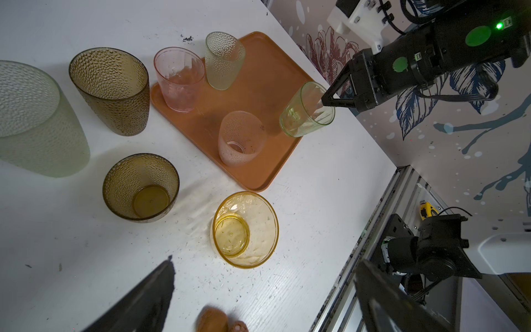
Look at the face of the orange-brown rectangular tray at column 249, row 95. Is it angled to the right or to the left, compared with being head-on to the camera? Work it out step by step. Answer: Normal (right, down, forward): [0.39, -0.38, -0.84]
Result: to the right
